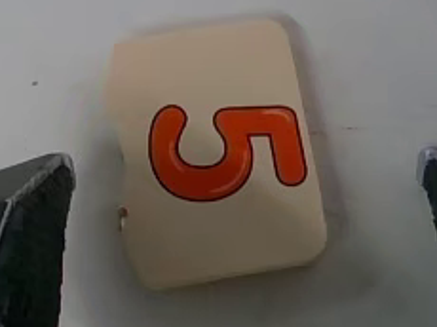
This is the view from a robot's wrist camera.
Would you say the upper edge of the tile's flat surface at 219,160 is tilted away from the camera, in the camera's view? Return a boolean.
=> true
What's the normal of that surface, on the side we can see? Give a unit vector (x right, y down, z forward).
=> (-0.02, -0.27, -0.96)
